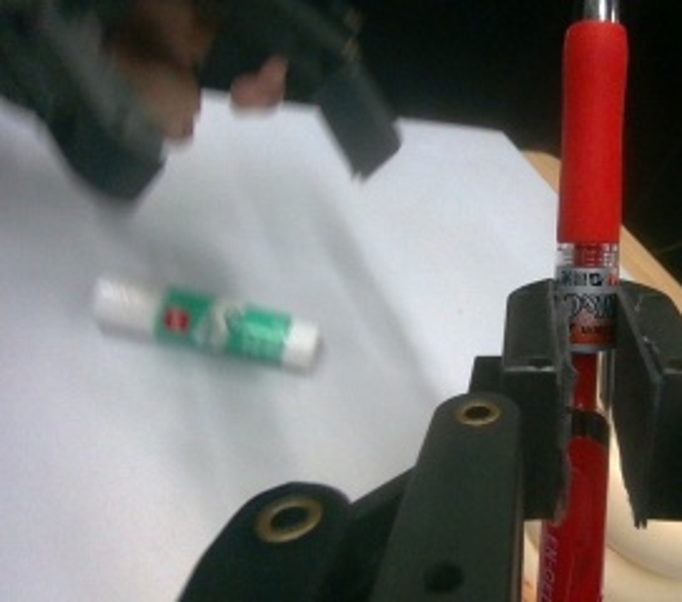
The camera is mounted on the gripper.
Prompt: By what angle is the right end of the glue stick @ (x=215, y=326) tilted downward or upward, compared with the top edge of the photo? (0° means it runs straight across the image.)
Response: 12 degrees downward

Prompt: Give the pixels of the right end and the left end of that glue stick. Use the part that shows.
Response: (x=319, y=348) and (x=90, y=300)

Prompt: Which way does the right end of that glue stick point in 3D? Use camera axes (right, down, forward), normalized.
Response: (0.97, 0.25, 0.02)

